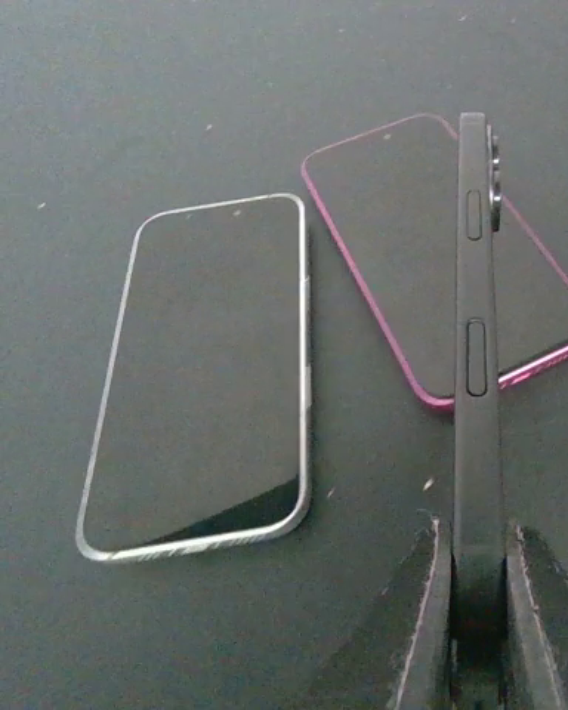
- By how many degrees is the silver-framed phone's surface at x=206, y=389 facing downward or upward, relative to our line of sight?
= Up by 32°.
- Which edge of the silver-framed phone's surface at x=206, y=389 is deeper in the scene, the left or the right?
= Left.
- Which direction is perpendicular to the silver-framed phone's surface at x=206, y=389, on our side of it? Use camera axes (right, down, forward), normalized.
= (-0.30, -0.53, -0.79)
